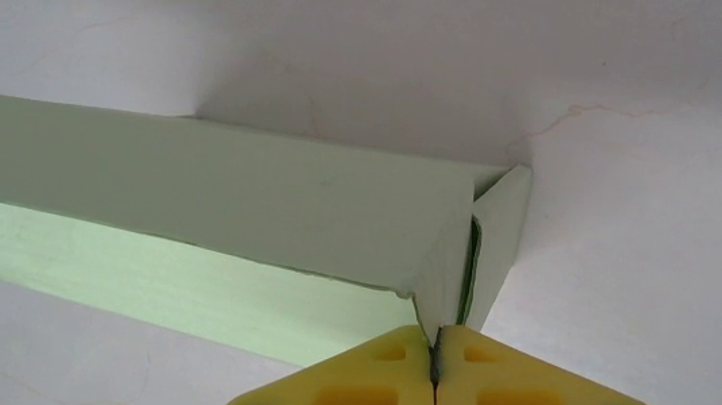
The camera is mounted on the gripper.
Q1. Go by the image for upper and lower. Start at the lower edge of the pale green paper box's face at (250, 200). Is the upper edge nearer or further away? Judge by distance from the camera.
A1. Further away

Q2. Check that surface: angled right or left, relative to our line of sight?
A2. Left

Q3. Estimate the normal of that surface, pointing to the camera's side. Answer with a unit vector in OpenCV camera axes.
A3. (-0.07, -0.84, -0.53)

